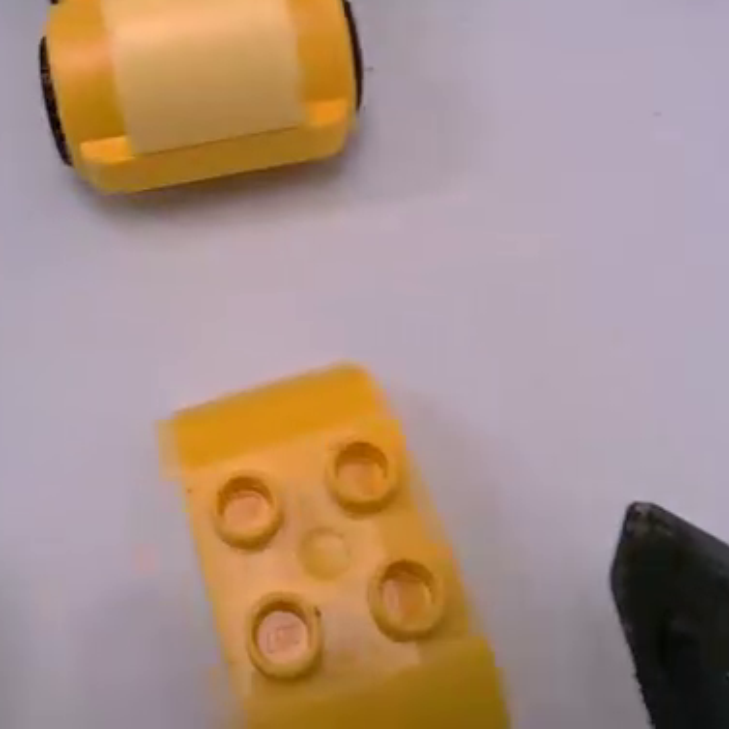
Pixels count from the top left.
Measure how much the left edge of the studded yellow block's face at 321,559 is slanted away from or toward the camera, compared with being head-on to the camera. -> 2° toward
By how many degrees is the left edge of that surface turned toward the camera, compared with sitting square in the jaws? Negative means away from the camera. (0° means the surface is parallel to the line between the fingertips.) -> -2
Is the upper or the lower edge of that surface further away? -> upper
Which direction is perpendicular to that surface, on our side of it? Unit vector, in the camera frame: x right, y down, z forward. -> [0.08, -0.40, -0.91]
